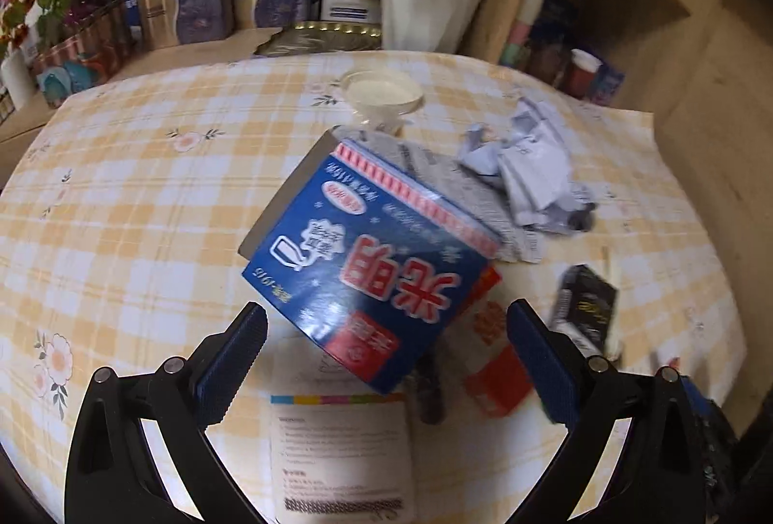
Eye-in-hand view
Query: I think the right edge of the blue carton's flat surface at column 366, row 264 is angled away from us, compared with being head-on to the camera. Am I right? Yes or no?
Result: No
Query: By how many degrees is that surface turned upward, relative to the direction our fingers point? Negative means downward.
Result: 29
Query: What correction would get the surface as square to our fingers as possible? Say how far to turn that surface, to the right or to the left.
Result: Turn it 7° to the right
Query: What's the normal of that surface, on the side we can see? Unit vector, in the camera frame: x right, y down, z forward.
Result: [-0.09, -0.08, -0.99]
